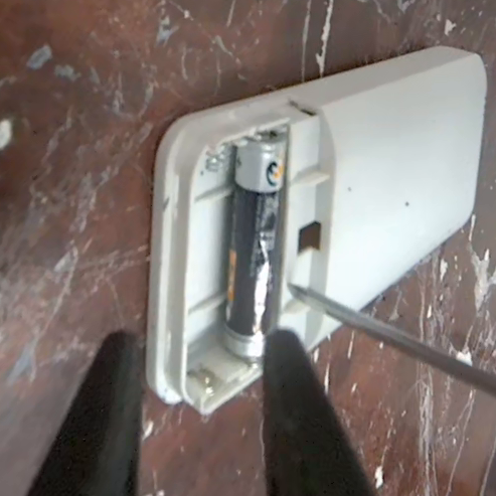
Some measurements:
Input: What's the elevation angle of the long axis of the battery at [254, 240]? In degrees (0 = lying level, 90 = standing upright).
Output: 0°
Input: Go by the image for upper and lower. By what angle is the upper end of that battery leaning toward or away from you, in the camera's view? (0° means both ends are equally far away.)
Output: Toward by 27°
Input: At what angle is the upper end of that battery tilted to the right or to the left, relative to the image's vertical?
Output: Right by 3°
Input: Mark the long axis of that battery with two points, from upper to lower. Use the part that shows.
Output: [260, 130] and [248, 360]
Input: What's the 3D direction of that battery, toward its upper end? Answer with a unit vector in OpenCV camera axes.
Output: x=0.06, y=-0.89, z=-0.45
